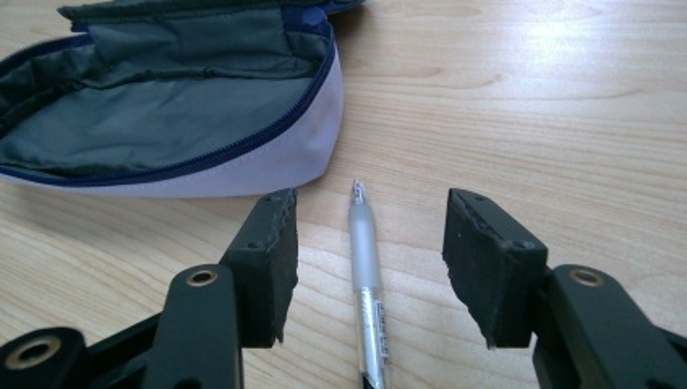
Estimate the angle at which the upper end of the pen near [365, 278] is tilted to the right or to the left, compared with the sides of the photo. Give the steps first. Ends: upper [355, 180]; lower [377, 388]
Result: 6° left
